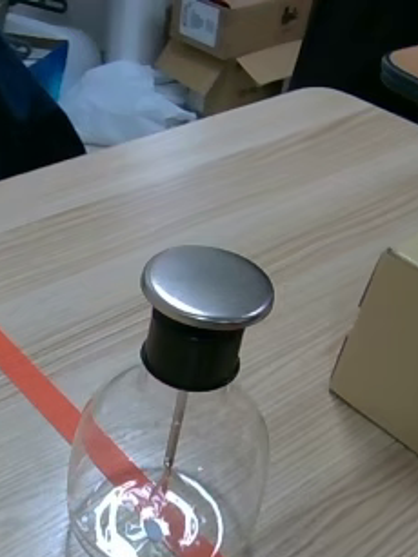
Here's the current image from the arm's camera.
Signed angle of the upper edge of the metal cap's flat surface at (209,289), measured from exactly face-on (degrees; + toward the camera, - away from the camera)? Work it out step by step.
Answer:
Normal (right, down, forward): x=0.16, y=-0.81, z=-0.57
Result: -54
